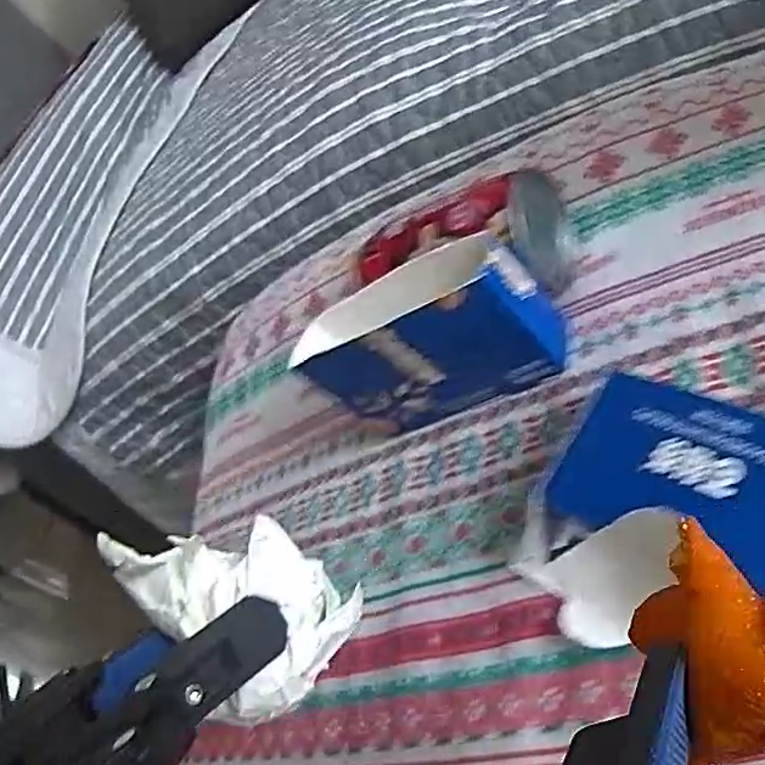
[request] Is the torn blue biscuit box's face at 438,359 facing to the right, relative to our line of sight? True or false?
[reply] False.
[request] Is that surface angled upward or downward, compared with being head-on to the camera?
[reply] Downward.
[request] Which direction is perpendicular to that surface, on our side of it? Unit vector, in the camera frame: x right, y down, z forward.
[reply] x=-0.15, y=0.80, z=-0.58
